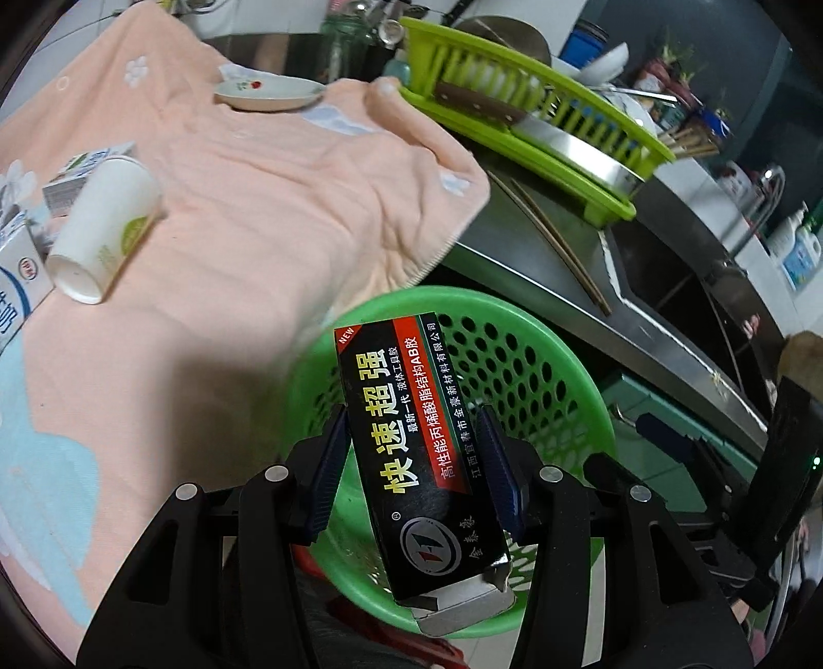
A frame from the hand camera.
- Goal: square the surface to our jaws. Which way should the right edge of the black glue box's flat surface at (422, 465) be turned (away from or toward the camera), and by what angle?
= turn it 1° toward the camera
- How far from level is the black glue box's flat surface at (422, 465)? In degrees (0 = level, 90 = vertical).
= 17°
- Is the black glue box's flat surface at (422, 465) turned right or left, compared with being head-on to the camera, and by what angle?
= 3° right
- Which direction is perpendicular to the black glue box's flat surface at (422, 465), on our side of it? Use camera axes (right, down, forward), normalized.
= (0.02, -0.48, -0.88)
